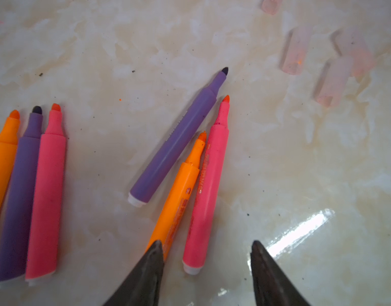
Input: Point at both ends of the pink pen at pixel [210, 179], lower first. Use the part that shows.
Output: [190, 274] and [227, 95]
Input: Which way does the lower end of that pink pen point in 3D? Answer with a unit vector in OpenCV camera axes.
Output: (-0.23, 0.96, -0.18)
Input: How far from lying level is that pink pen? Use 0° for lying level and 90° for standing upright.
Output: 2 degrees
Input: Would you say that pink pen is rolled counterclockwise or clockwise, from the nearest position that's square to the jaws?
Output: clockwise
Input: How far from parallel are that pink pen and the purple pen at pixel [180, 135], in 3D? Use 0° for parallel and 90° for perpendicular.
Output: 22 degrees
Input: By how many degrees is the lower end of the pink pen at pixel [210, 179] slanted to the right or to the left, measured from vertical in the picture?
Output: to the left by 11 degrees
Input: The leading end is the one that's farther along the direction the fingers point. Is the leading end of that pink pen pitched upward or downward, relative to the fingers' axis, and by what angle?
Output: upward by 52 degrees
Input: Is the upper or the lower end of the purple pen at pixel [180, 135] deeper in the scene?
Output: the upper end
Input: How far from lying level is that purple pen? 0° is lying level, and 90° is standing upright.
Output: 0 degrees
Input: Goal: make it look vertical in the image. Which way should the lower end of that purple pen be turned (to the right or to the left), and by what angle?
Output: turn it to the right by 34 degrees
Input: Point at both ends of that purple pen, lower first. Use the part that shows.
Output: [133, 205] and [227, 67]
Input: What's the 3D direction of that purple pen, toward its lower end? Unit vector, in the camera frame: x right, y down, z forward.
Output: (-0.57, 0.82, -0.09)
